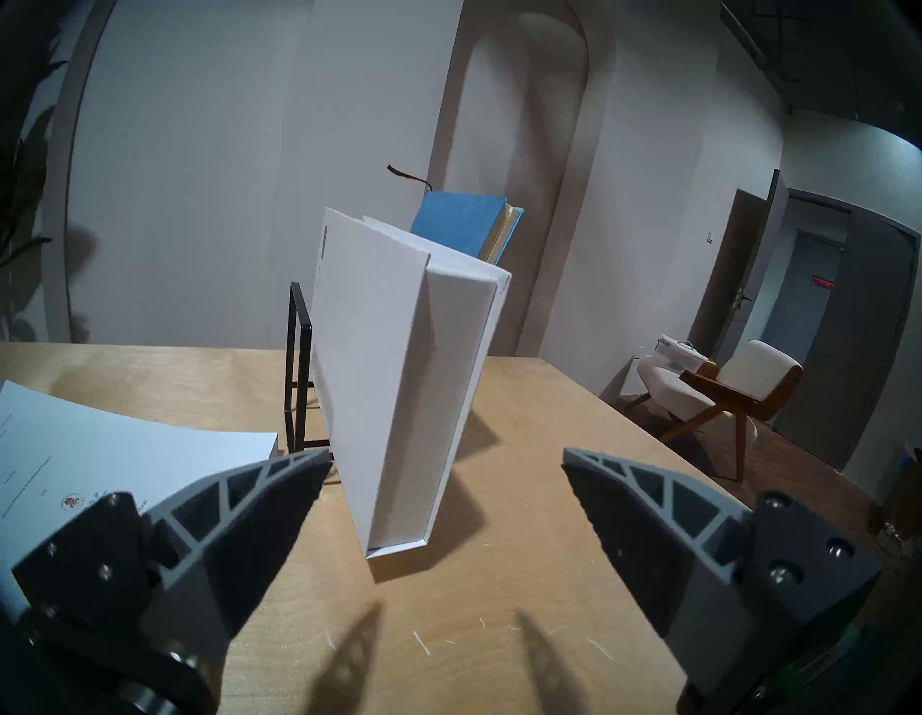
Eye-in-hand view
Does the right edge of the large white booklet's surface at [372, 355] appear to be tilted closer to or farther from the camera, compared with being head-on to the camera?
Closer
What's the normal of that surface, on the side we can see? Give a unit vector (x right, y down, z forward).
[-0.85, -0.03, -0.53]
